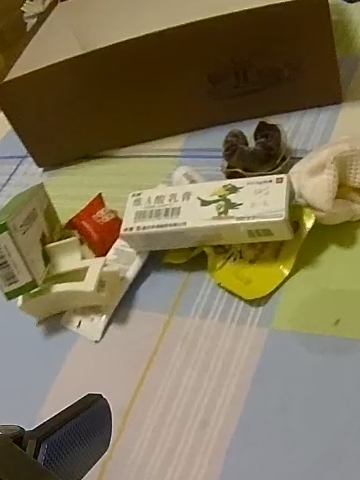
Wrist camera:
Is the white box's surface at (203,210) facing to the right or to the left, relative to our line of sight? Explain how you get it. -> Normal (right, down, forward): (-0.39, -0.47, -0.79)
Result: To the left.
